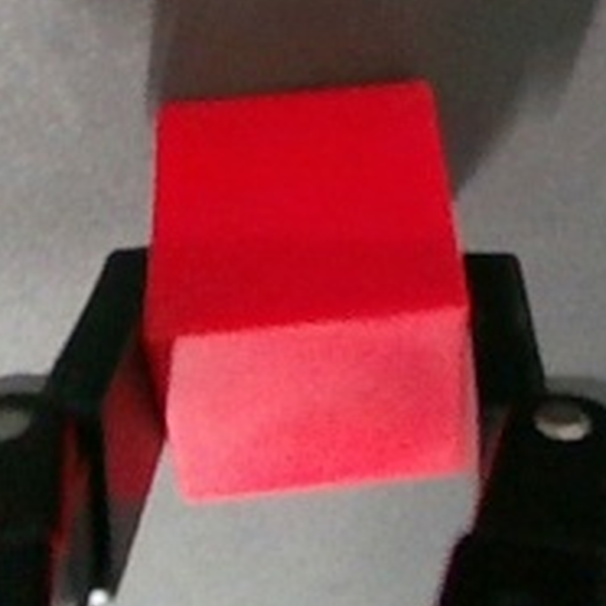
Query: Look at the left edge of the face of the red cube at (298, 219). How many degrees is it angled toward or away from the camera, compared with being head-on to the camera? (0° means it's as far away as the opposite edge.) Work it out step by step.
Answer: Normal (right, down, forward): x=-0.05, y=-0.64, z=-0.76
Result: 4° away from the camera.
